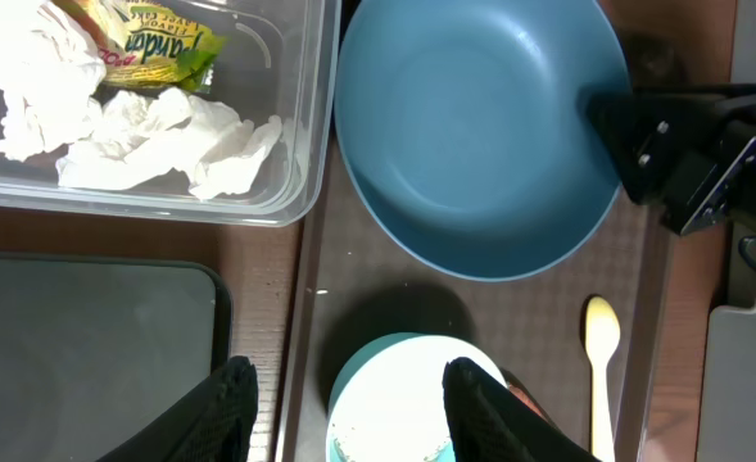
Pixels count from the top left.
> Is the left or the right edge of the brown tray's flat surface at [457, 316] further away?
the right edge
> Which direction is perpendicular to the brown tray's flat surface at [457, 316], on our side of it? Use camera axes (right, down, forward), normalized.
[0.33, 0.04, -0.94]
